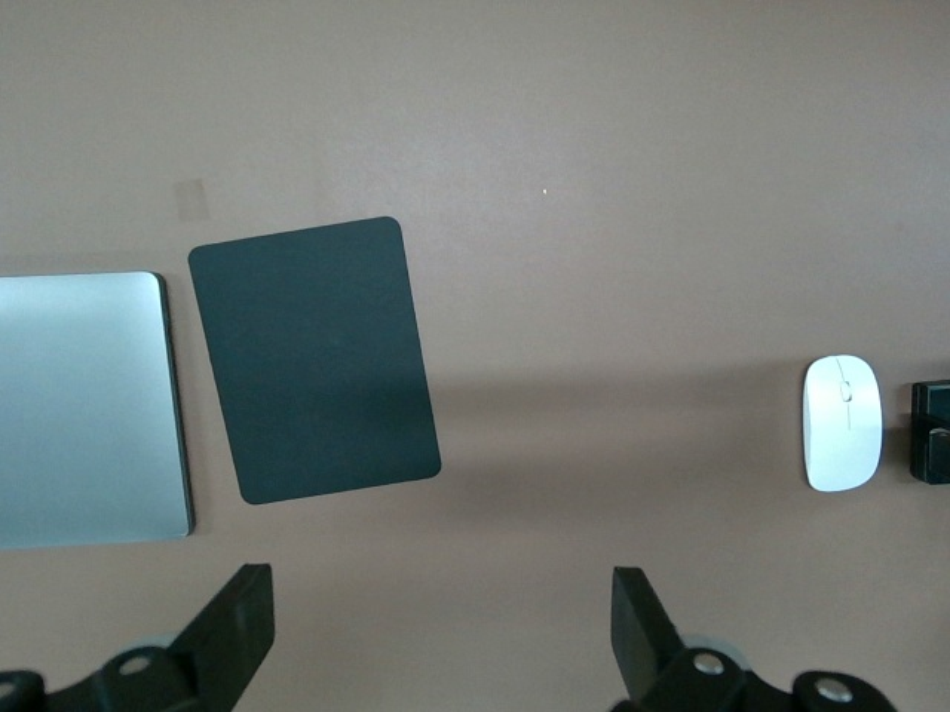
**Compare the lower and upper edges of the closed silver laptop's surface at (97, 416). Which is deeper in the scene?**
The lower edge

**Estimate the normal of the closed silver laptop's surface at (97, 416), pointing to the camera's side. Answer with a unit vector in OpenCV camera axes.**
x=0.03, y=0.13, z=-0.99

